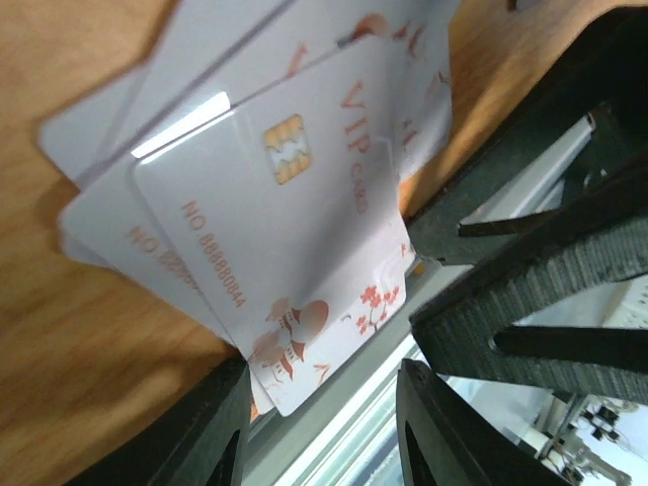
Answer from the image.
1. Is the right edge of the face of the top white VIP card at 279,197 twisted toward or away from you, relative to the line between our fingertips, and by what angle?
43 degrees away
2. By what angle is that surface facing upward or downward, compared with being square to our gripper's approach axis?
5 degrees down
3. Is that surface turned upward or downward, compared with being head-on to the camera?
Down
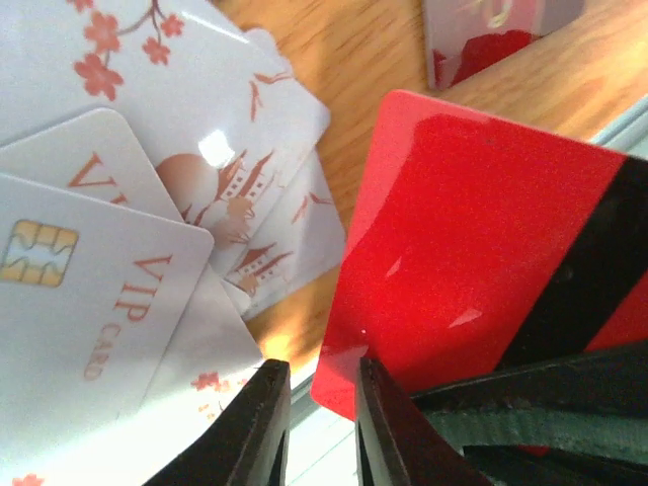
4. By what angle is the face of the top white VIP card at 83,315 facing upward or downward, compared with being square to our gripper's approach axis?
5 degrees down
